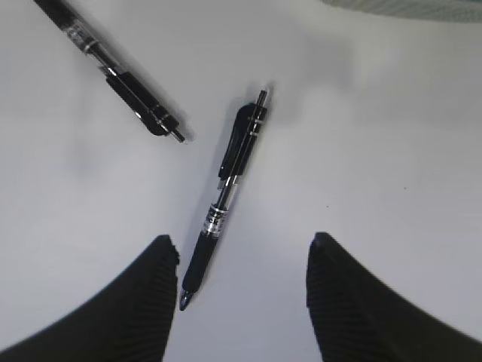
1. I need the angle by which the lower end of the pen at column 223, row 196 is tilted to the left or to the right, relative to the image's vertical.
20 deg left
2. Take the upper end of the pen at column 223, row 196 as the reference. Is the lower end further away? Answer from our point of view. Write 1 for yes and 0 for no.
1
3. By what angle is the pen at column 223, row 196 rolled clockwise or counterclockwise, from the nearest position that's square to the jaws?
20 deg CW
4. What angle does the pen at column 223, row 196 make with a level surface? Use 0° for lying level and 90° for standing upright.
0 deg
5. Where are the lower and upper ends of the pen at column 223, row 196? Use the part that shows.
column 182, row 310 and column 261, row 89
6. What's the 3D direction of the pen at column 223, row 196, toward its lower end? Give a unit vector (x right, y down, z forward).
(-0.33, 0.92, 0.21)
